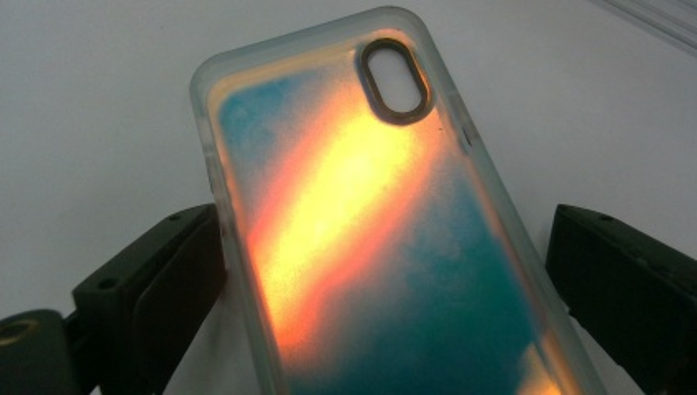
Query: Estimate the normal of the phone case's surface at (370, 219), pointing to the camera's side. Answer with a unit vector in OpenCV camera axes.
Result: x=-0.01, y=-0.29, z=-0.96
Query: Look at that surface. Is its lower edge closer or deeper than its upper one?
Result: closer
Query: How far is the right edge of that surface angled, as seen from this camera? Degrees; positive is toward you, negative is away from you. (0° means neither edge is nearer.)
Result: -3
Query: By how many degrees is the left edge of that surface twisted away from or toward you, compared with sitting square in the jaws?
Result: 0 degrees
